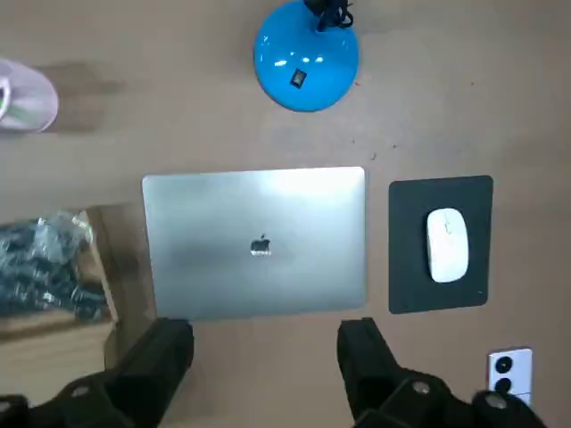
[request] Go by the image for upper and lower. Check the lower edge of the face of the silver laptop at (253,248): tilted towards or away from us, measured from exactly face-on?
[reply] Away from us.
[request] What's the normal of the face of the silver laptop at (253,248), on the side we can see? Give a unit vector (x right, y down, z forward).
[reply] x=0.09, y=0.17, z=-0.98
